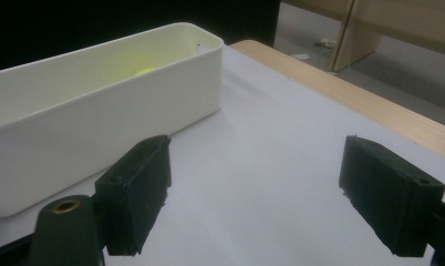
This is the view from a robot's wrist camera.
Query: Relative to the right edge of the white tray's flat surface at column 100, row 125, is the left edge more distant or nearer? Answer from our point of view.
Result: Nearer
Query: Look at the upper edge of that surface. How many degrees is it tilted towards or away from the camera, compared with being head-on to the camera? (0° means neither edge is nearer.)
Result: 33 deg towards
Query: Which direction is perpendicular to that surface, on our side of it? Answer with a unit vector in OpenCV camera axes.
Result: (0.63, 0.53, -0.56)
